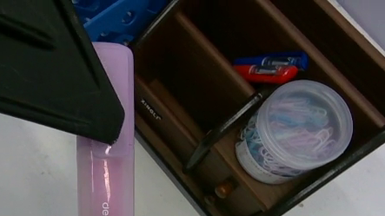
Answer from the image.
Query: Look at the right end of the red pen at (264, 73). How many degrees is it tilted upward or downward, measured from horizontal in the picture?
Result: 4° downward.
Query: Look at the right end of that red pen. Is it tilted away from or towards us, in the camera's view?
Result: Towards us.
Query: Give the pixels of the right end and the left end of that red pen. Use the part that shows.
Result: (297, 76) and (233, 71)
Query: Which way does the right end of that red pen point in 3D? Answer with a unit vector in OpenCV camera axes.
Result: [0.66, 0.15, -0.73]
